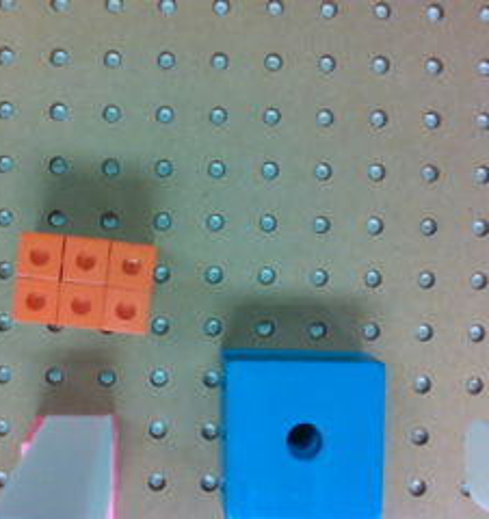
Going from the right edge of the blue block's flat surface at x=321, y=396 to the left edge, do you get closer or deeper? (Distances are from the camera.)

closer

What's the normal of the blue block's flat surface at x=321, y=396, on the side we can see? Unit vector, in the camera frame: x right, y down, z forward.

[0.17, 0.04, -0.99]

